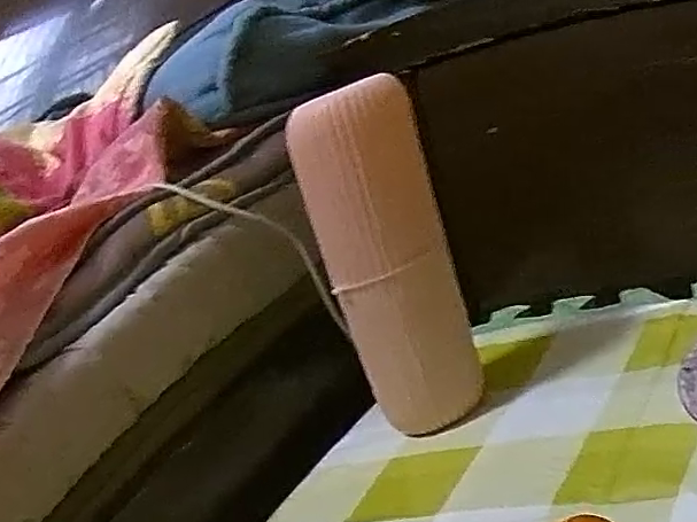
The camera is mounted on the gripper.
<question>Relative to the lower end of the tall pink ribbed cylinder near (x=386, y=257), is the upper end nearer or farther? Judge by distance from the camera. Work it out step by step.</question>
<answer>Ends: upper (x=334, y=90); lower (x=448, y=425)
Axis, lower to upper (right, down, forward): (-0.38, -0.90, -0.21)
Result: nearer</answer>
